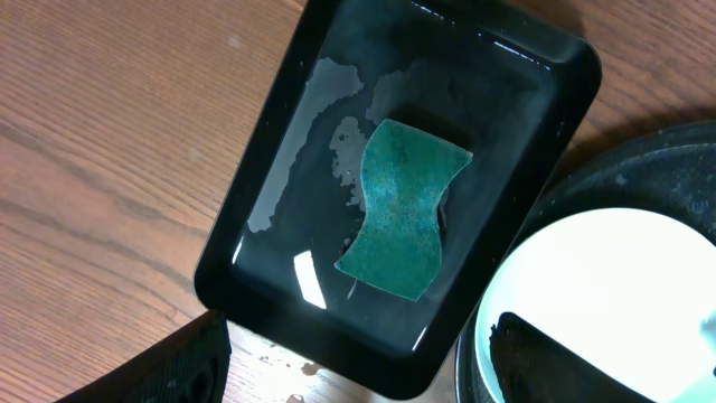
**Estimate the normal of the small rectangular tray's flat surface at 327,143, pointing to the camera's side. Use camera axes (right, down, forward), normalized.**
(-0.08, 0.13, -0.99)

